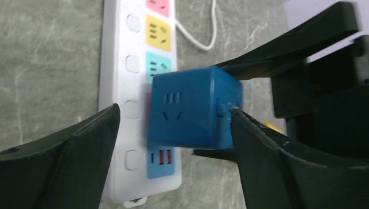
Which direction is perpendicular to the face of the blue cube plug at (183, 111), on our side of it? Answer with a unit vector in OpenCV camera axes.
[-0.56, -0.16, -0.81]
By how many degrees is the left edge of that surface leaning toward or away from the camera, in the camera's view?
35° away.
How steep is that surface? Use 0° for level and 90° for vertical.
82°.
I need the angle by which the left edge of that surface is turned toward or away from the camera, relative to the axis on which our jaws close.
34° away.
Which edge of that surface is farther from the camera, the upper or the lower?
Upper.
